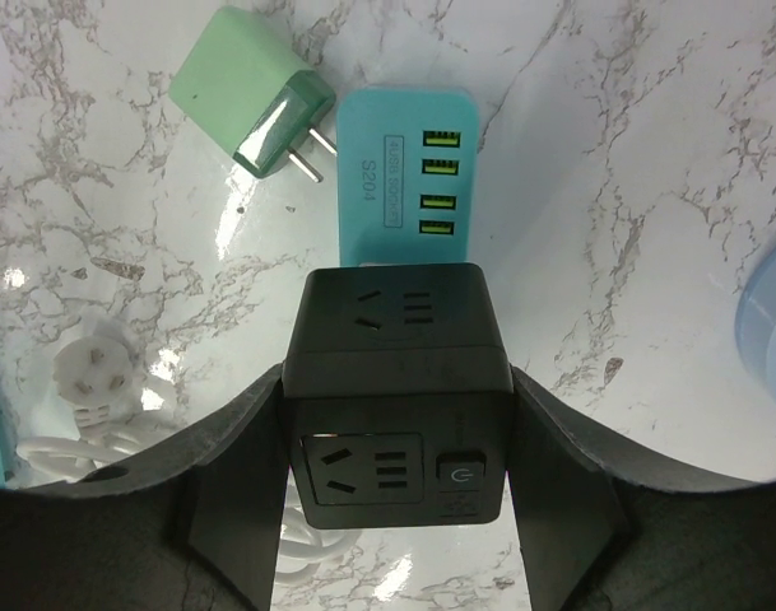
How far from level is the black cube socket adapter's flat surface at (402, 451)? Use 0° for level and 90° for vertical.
9 degrees

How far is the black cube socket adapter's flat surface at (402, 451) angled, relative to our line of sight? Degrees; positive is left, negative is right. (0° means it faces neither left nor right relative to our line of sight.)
1

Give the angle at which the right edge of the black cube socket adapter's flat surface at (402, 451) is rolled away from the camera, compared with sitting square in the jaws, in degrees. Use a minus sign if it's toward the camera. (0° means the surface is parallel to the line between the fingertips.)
0

